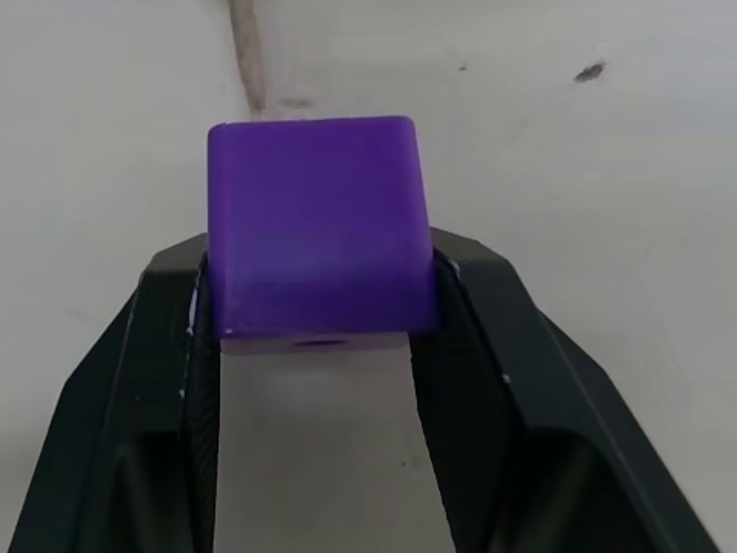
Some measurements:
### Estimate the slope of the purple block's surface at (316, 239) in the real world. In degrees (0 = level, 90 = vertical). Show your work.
Normal (right, down, forward): x=0.12, y=-0.22, z=-0.97
Up: x=0.16, y=-0.22, z=-0.96
Result: 2°

